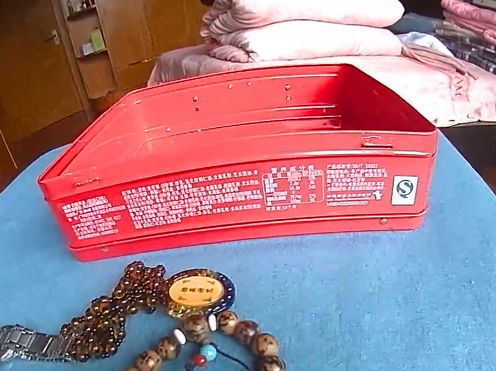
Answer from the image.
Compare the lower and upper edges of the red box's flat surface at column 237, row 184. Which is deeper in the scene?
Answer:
lower
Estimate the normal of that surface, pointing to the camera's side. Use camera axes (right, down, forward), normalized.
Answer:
[-0.01, 0.47, -0.88]
